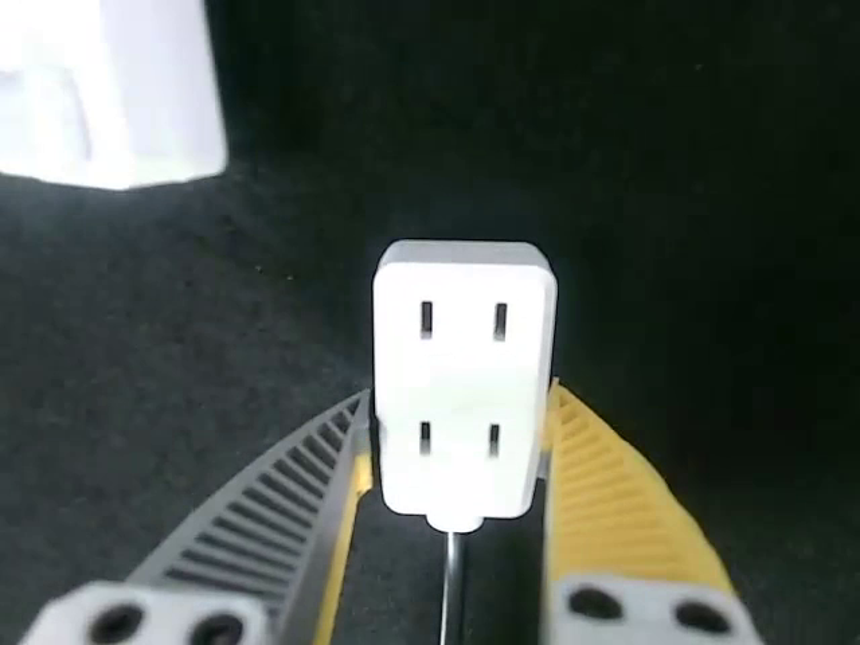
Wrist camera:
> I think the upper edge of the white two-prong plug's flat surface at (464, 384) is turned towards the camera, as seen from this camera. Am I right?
Yes
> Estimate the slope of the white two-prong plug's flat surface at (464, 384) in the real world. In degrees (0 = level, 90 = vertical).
2°
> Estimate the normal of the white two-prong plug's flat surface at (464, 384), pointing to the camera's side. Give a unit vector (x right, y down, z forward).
x=-0.06, y=0.38, z=-0.92
